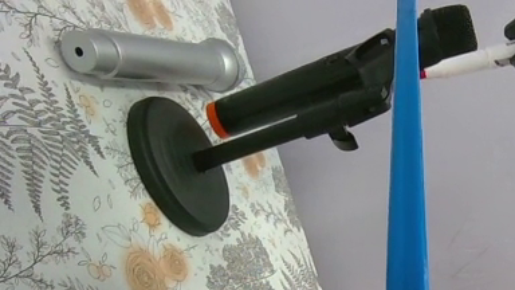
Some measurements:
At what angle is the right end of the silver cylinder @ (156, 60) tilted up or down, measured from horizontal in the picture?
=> Down by 6 degrees
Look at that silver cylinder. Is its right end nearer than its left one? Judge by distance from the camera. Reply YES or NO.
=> NO
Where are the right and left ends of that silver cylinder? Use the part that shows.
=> (240, 69) and (60, 50)
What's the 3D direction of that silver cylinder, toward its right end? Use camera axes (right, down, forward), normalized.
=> (0.39, -0.10, 0.91)
